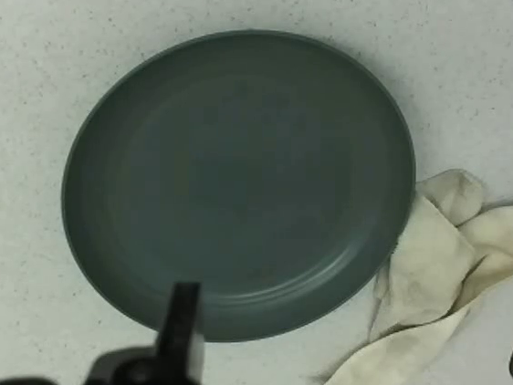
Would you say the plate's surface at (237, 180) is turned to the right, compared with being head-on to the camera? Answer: Yep.
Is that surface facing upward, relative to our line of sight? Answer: Nope.
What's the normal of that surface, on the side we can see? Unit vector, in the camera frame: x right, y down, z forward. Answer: (0.16, 0.48, -0.86)
